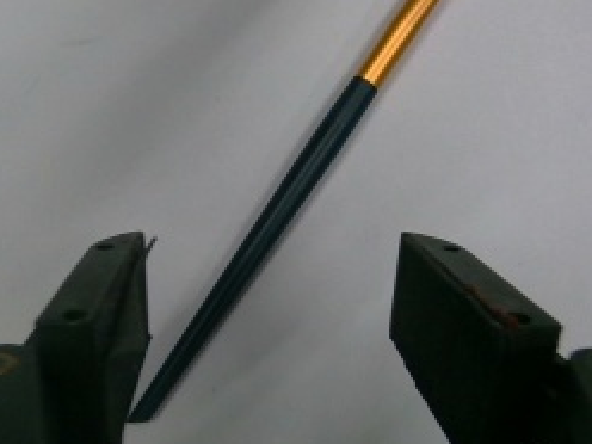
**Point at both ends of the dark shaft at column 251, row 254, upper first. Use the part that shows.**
column 367, row 81 and column 136, row 424

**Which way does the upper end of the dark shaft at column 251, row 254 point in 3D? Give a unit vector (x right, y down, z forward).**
(0.55, -0.83, 0.06)

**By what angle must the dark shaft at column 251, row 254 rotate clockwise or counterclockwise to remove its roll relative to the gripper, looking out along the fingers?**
turn it CCW by 34 degrees

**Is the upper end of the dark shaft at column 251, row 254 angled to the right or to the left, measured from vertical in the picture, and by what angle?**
right by 34 degrees

